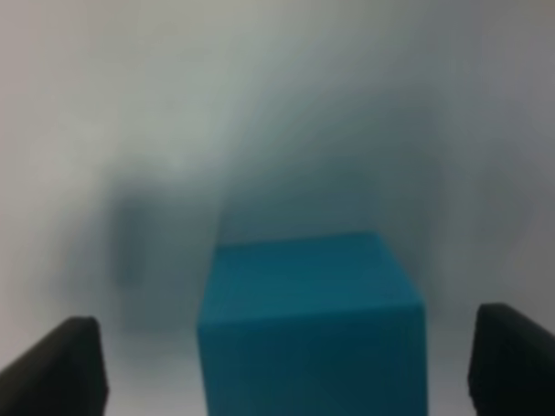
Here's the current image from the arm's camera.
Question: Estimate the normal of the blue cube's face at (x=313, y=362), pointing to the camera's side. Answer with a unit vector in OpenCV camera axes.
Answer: (0.07, 0.21, -0.97)

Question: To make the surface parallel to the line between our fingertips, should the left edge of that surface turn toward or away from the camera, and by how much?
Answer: turn it 1° away from the camera

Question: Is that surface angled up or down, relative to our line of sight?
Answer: down

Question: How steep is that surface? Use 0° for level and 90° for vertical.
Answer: 2°

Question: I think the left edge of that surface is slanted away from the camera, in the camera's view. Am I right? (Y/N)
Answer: N

